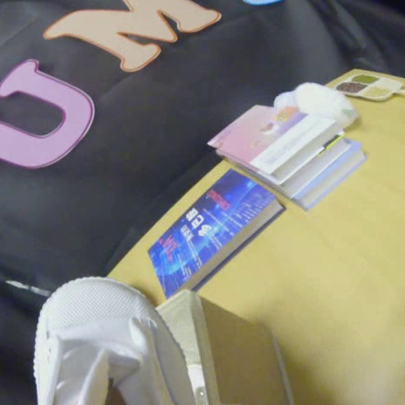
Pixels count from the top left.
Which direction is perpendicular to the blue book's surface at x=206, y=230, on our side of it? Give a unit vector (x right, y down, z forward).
x=-0.64, y=-0.57, z=-0.51
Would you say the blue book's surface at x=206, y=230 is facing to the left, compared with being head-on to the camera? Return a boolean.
true
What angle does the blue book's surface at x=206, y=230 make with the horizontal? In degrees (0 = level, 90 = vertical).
1 degree
